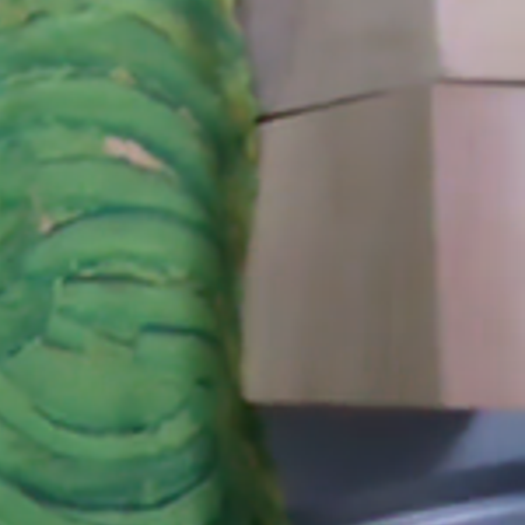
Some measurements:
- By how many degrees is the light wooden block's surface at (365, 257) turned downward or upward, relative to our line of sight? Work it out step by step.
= Normal (right, down, forward): (-0.79, -0.04, -0.61)
Result: upward by 3°
